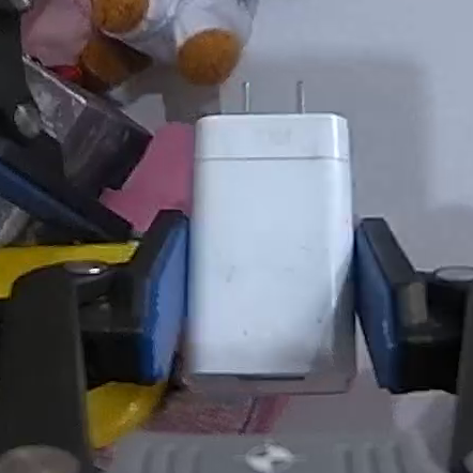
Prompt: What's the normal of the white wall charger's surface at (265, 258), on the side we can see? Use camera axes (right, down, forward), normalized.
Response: x=-0.11, y=-0.30, z=-0.95

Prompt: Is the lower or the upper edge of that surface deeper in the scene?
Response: The upper edge.

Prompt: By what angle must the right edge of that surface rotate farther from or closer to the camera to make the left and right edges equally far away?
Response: Turn it 4° farther from the camera.

